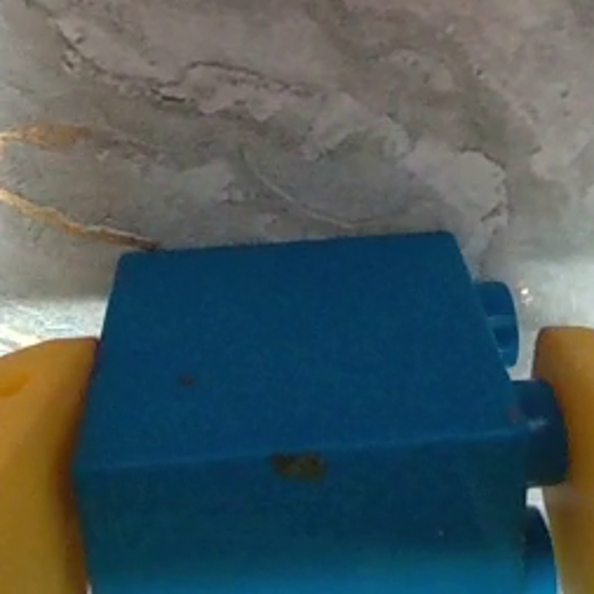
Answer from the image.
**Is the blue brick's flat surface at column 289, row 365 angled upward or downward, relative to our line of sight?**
up

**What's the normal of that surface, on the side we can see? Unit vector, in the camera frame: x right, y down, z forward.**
(-0.05, -0.80, -0.60)

